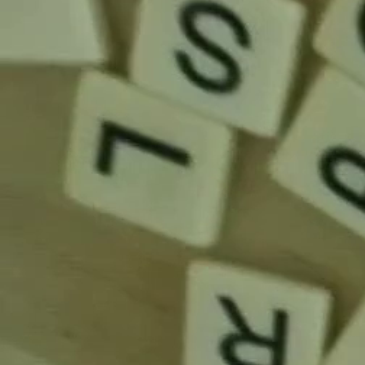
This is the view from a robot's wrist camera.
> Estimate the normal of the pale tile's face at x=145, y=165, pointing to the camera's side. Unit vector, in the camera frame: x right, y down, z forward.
[-0.50, 0.21, -0.84]
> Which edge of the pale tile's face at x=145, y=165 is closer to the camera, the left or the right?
Right
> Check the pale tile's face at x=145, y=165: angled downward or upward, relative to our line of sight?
Down
